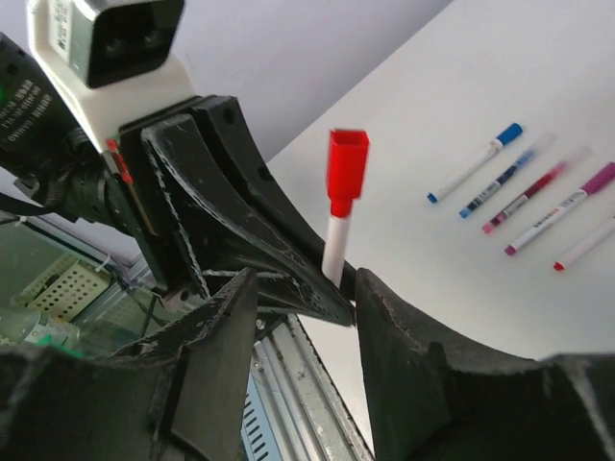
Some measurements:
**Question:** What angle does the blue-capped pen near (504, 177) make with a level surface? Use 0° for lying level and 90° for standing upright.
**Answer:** 2°

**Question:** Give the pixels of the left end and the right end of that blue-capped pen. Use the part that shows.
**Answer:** (461, 216) and (553, 133)

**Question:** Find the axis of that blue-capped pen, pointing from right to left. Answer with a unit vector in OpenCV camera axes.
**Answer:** [-0.75, 0.66, -0.01]

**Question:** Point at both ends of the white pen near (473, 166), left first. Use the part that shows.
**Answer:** (431, 202) and (519, 125)

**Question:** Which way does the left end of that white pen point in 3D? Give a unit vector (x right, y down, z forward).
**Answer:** [-0.74, 0.66, 0.08]

